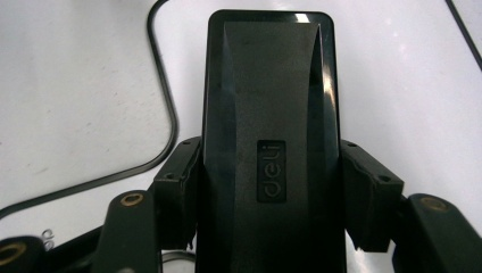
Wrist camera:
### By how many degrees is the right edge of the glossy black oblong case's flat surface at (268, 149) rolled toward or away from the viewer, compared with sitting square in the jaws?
2 deg toward.

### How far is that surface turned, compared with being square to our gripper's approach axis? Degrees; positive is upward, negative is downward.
28

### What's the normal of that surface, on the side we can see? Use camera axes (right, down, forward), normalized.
x=-0.03, y=-0.18, z=-0.98

